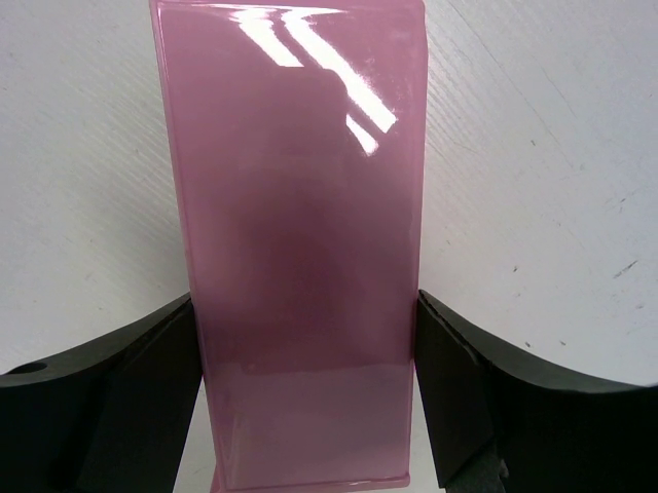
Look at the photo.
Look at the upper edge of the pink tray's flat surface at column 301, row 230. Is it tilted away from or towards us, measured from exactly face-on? towards
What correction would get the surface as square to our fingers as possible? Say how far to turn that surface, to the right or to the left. turn it 7 degrees left
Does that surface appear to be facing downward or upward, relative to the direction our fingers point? up
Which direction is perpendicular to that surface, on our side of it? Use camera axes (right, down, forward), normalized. (0.09, 0.33, -0.94)
